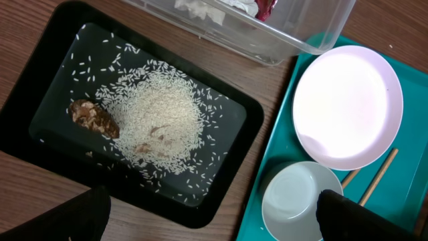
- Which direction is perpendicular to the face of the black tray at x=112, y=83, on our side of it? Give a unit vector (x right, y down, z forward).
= x=0.17, y=0.09, z=-0.98
